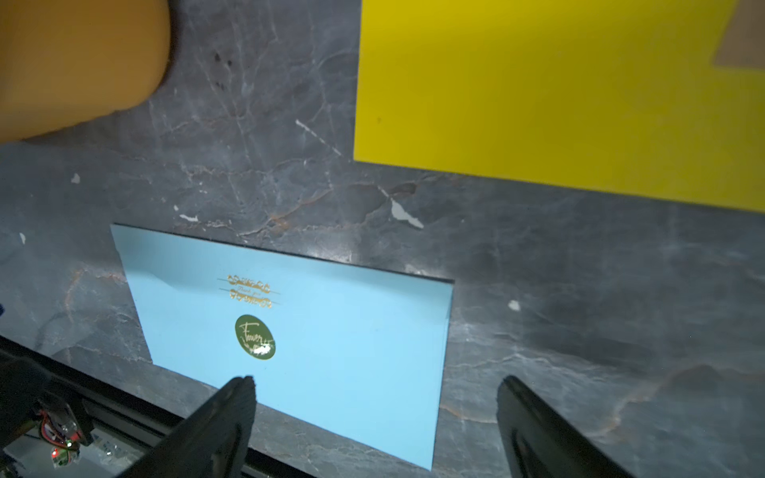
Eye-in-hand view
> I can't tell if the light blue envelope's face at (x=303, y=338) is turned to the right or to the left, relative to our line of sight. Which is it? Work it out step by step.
Normal (right, down, forward): [-0.30, 0.33, -0.90]
Result: left
